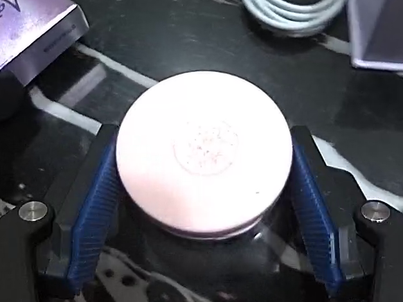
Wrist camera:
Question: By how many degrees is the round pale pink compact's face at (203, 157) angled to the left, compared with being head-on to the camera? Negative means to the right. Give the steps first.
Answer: Normal (right, down, forward): [-0.05, -0.33, -0.94]
Result: 3

